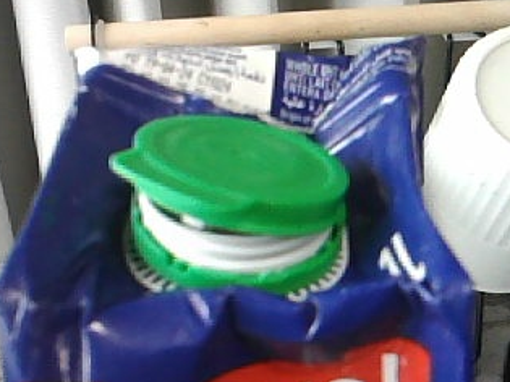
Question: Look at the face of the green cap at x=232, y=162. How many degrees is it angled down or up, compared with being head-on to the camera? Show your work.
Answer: Normal (right, down, forward): x=0.17, y=-0.87, z=-0.46
Result: Up by 64°

